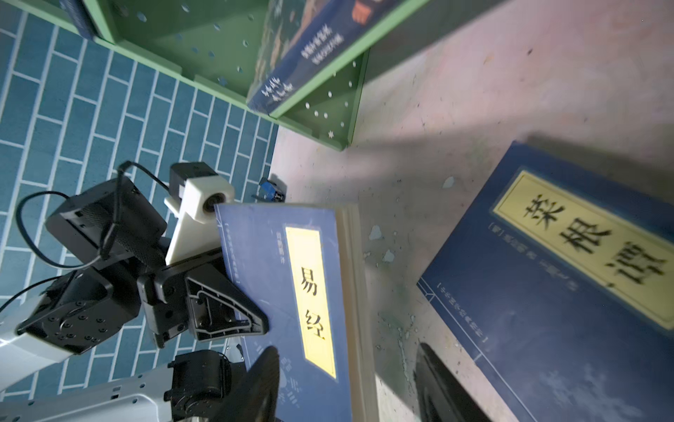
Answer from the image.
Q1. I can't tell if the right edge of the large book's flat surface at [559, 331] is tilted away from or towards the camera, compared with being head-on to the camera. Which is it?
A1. Towards the camera.

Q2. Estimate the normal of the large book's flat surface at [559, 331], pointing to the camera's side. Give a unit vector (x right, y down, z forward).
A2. x=-0.77, y=-0.15, z=-0.62

